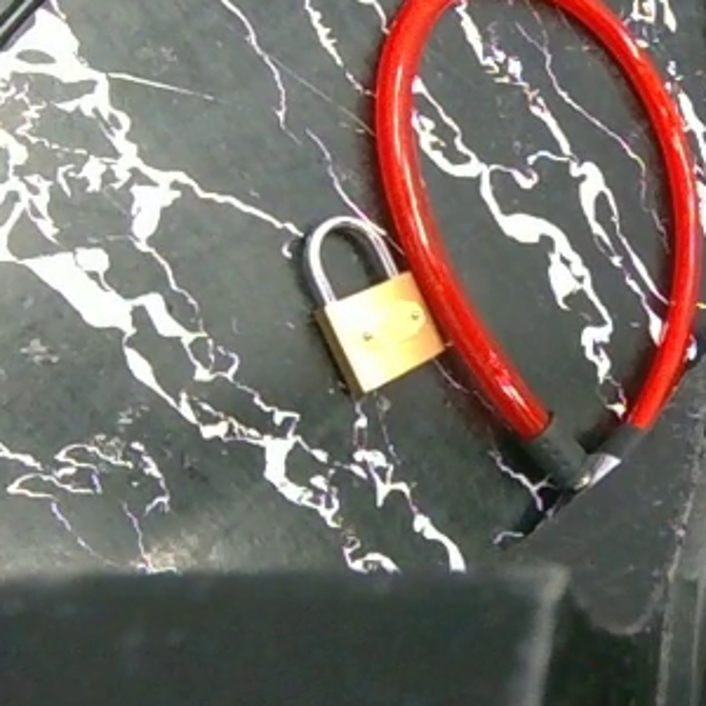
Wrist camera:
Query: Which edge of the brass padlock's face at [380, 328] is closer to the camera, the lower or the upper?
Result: the lower edge
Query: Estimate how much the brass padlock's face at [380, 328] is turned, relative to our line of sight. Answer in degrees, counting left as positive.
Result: -31
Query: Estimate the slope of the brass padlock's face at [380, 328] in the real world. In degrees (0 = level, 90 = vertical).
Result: 3°
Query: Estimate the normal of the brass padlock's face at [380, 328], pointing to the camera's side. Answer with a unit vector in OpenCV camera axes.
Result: [0.49, -0.12, -0.86]
